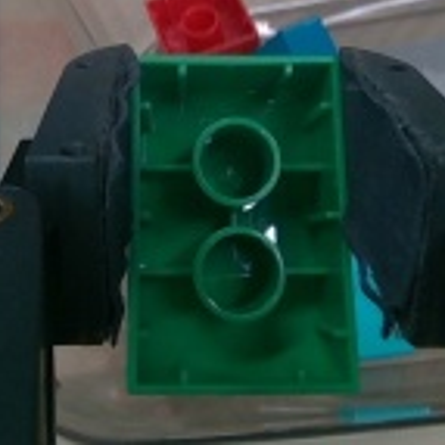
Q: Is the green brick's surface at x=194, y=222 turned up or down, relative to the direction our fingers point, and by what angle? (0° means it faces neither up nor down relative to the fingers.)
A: 37 degrees up
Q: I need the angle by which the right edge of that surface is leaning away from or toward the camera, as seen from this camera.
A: 5 degrees away
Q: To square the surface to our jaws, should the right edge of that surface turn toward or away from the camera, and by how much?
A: Turn it 3 degrees toward the camera
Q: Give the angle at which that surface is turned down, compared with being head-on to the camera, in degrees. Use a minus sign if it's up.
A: -7
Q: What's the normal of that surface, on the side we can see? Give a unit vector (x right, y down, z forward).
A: [0.12, -0.12, -0.98]
